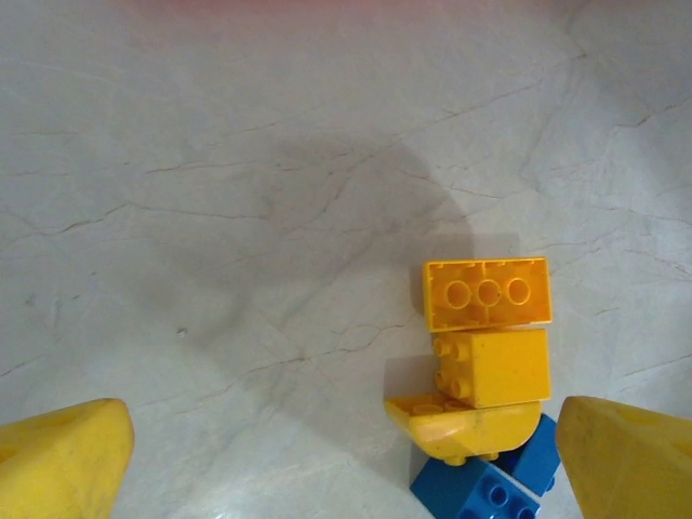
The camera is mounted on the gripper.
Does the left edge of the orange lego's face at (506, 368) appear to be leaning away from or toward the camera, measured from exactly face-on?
Toward.
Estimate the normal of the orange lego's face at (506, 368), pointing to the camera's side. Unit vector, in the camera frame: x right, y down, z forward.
(0.22, -0.08, -0.97)
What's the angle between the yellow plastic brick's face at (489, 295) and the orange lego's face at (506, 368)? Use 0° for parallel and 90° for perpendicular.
2°.
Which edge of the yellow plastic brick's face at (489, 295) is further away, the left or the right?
Right.
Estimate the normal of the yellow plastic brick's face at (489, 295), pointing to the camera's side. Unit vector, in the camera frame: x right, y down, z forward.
(0.20, -0.11, -0.97)
